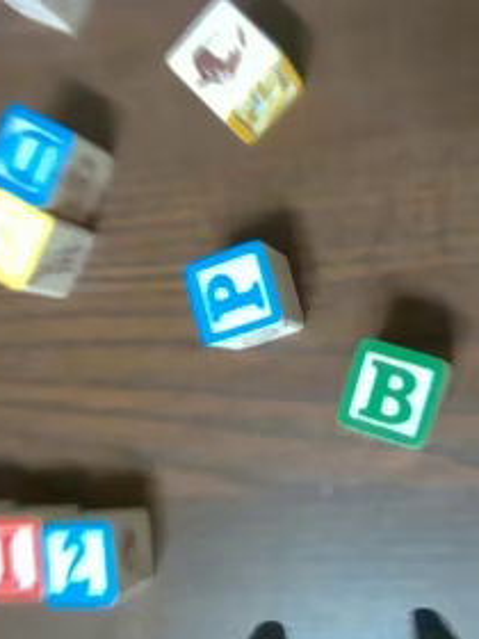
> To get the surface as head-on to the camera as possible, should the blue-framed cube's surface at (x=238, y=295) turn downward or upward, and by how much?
turn it 7° down
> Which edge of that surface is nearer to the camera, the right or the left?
right
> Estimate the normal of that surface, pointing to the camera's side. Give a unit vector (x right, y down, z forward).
(-0.36, -0.08, -0.93)
